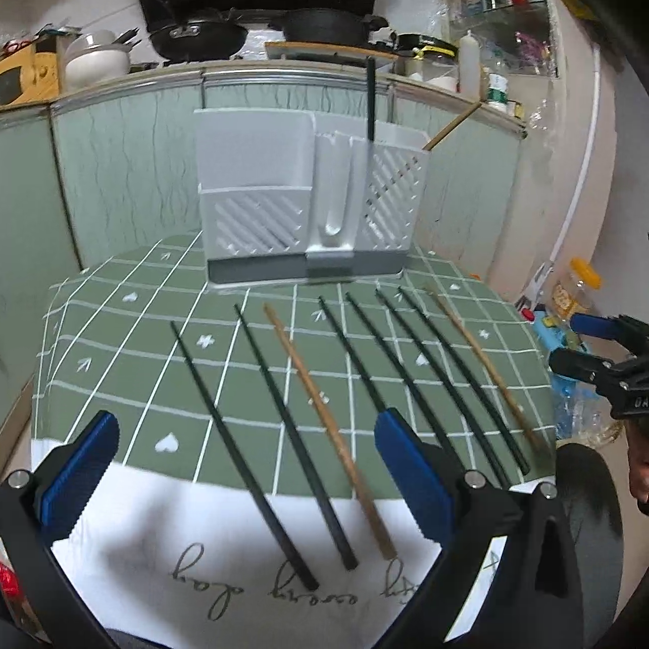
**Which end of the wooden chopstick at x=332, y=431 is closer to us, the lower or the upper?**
lower

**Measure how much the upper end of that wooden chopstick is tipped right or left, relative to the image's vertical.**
26° left

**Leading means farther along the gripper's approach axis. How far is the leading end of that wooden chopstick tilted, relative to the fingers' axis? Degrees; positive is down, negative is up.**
-25

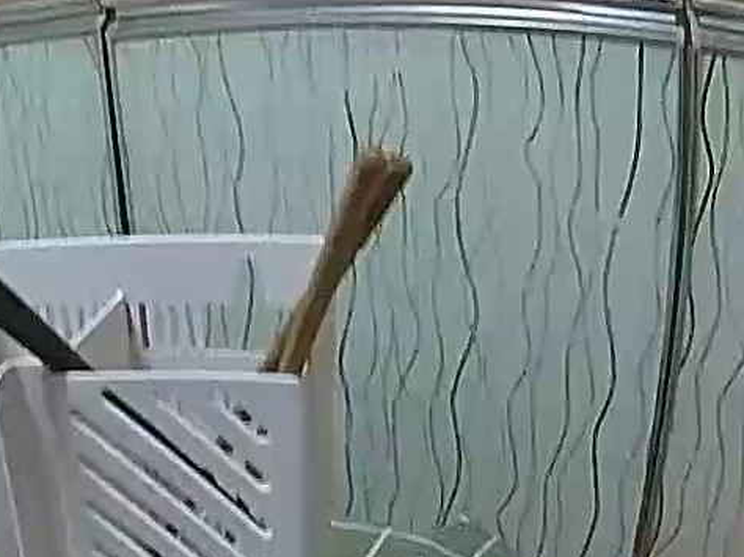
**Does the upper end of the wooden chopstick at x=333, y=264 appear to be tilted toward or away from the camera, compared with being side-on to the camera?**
toward

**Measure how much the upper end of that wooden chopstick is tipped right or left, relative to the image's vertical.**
27° right

